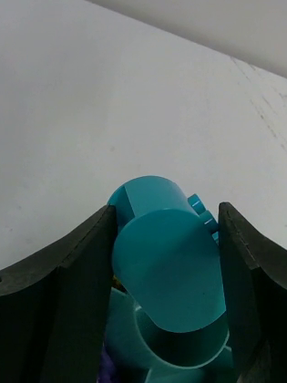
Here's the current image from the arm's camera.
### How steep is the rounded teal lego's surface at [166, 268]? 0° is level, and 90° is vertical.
51 degrees.

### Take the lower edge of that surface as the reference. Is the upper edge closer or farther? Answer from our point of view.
Closer.

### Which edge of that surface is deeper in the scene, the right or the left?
The right edge.

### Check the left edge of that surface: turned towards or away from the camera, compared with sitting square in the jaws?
Towards the camera.

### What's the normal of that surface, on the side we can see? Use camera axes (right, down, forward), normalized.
[0.11, 0.36, -0.93]

